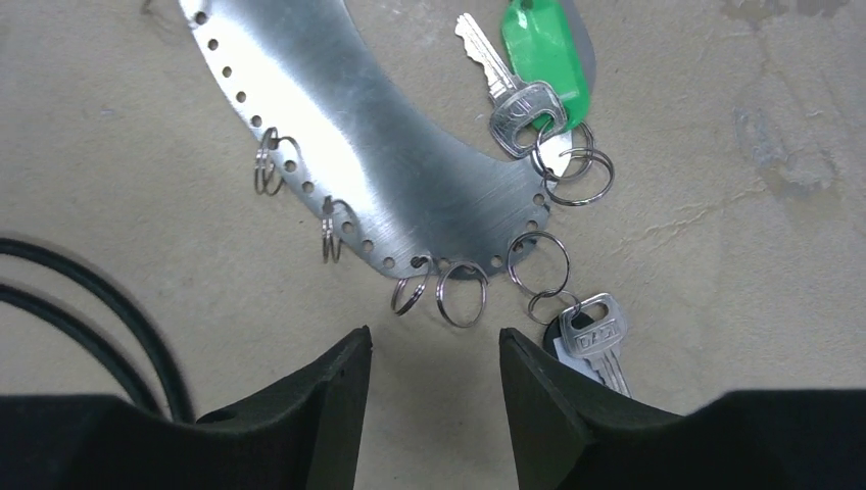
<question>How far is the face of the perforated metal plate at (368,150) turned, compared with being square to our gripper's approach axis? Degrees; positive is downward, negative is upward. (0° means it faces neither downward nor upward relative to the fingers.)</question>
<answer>-42</answer>
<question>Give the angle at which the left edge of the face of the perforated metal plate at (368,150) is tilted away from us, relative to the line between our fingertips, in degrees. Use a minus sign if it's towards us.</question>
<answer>-2</answer>
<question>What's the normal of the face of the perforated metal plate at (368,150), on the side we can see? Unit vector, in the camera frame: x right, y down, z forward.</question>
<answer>(0.02, 0.06, -1.00)</answer>
